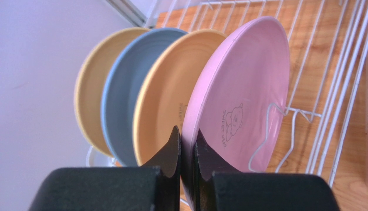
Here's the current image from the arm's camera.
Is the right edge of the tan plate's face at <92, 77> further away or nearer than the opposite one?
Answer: further away
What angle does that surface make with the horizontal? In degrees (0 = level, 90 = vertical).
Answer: 84°
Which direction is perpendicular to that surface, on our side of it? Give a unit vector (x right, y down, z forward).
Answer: [0.77, 0.11, -0.63]
